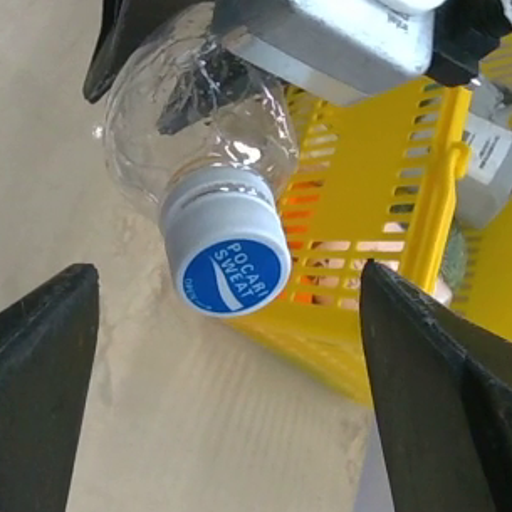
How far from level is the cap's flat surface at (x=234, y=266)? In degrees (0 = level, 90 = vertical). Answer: 48°
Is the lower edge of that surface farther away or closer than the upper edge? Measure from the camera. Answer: farther away
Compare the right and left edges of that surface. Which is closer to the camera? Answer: left
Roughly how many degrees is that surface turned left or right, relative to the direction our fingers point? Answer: right by 8°
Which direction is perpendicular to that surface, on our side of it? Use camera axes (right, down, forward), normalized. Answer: (0.15, 0.58, -0.80)
